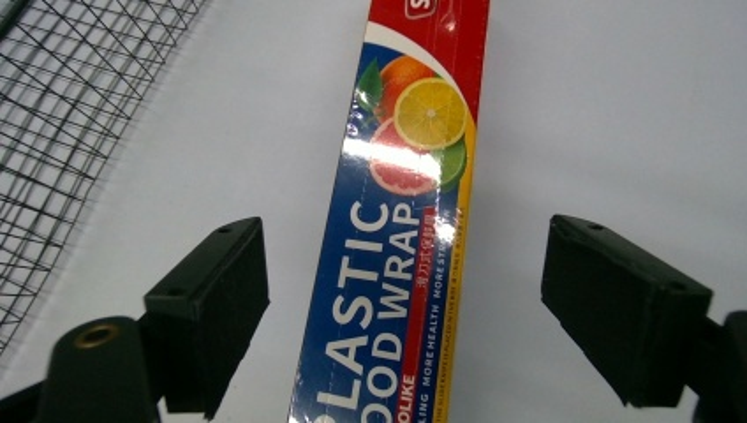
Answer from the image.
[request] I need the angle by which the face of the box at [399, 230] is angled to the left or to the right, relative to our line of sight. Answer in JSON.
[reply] {"direction": "left", "degrees": 2}
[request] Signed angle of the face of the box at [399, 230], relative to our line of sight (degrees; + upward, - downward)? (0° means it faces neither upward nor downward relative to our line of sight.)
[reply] 14
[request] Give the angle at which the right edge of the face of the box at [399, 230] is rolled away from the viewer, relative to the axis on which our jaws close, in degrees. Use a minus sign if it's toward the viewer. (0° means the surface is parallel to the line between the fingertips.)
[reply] -6
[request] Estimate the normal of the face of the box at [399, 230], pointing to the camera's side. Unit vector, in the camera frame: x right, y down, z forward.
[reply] [-0.10, -0.28, -0.95]
